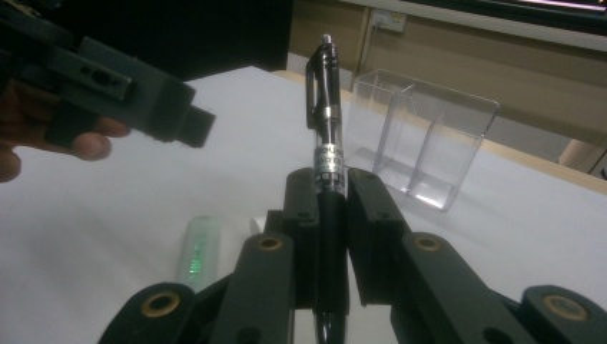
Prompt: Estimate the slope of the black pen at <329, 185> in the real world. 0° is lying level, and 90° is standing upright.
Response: 24°

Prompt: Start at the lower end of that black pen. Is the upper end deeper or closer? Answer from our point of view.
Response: deeper

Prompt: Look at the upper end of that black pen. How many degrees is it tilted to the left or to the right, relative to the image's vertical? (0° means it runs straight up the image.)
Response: to the left by 3°

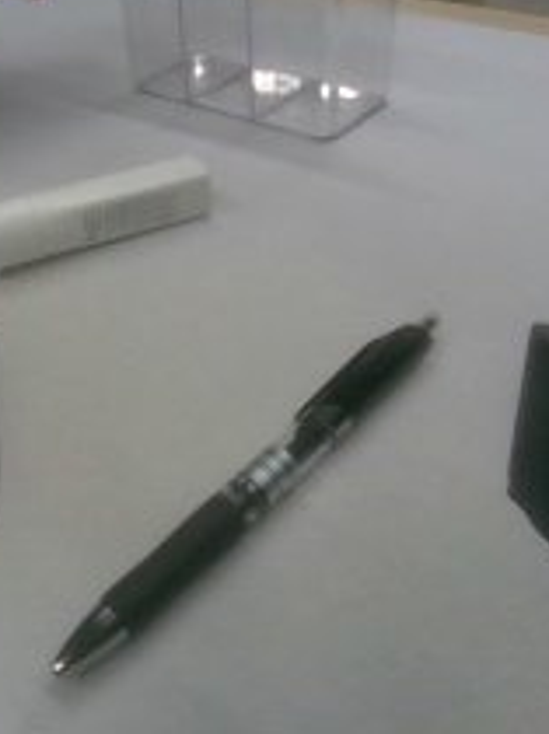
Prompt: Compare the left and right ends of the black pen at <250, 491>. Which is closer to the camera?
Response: the left end

